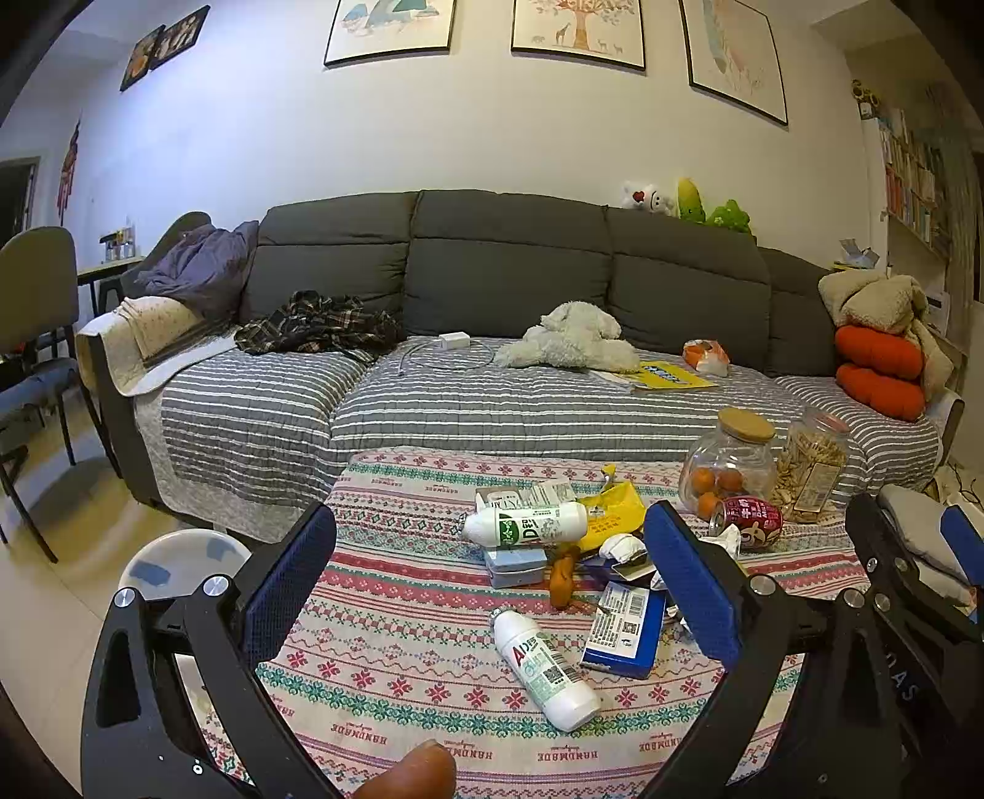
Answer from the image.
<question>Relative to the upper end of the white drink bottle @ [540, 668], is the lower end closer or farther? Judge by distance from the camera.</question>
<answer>closer</answer>
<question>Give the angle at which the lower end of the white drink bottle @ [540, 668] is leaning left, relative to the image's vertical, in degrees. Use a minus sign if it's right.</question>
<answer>-38</answer>
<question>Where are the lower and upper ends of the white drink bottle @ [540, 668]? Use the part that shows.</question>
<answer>[586, 723] and [496, 610]</answer>
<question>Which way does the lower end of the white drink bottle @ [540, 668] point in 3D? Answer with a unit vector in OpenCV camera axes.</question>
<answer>[0.47, 0.32, -0.82]</answer>
